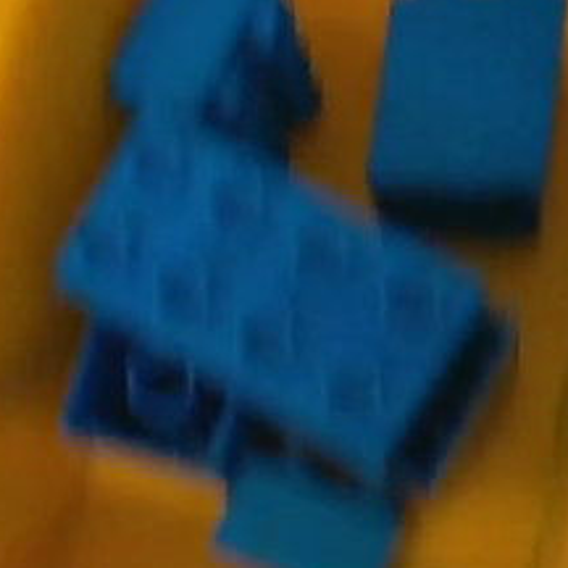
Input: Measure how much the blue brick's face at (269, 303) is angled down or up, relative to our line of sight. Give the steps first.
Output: Normal (right, down, forward): x=0.07, y=-0.25, z=-0.96
Result: up by 14 degrees
